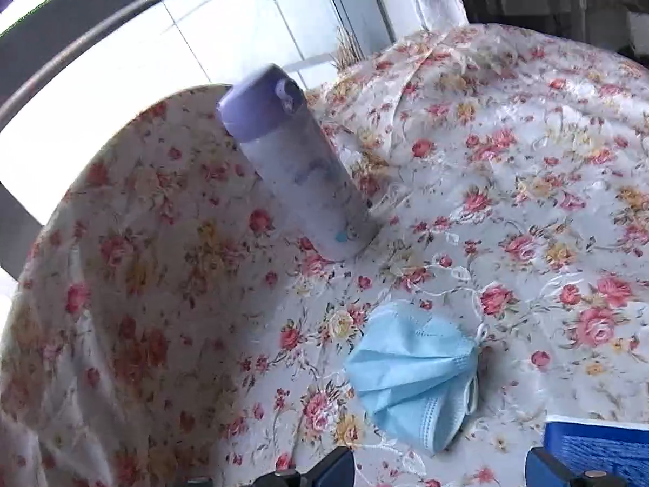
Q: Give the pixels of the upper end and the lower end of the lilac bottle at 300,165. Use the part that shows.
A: 245,77 and 357,255
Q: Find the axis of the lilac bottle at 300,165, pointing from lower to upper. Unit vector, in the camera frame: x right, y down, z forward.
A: x=-0.47, y=-0.66, z=-0.59
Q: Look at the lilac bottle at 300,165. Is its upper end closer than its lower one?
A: Yes
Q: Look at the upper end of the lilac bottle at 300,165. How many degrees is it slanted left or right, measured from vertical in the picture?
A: Left by 32 deg
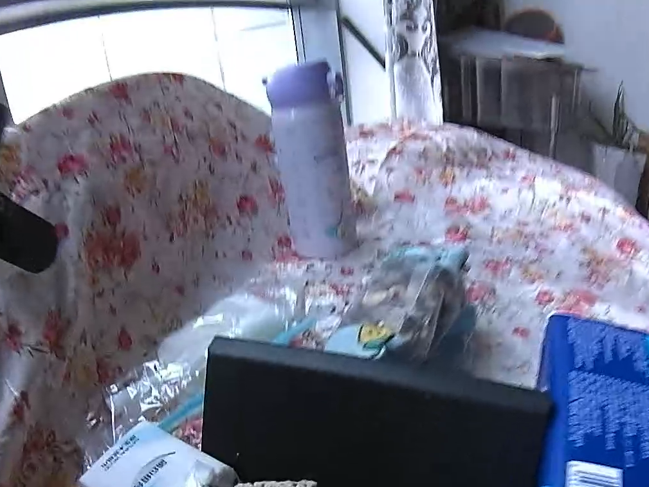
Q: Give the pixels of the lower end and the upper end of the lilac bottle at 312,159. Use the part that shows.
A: 325,258 and 298,63
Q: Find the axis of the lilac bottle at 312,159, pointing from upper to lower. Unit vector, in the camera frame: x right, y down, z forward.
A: x=0.11, y=0.91, z=0.40
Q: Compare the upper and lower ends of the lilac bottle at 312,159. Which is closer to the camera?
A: The upper end
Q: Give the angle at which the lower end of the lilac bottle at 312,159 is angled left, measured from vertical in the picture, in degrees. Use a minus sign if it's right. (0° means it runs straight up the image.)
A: -8
